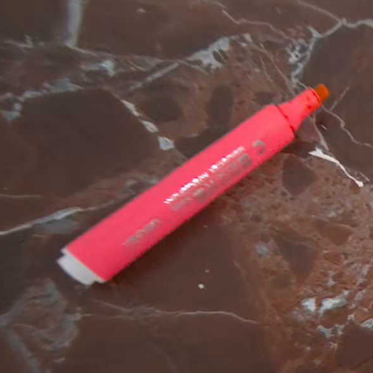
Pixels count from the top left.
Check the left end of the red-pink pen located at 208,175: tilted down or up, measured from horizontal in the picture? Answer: Down
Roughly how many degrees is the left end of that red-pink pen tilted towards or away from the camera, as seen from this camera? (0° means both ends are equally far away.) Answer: Towards the camera by 7 degrees
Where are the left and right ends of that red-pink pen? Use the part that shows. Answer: 70,275 and 326,88
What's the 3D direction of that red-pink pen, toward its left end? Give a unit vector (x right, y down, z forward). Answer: x=-0.77, y=0.64, z=-0.08
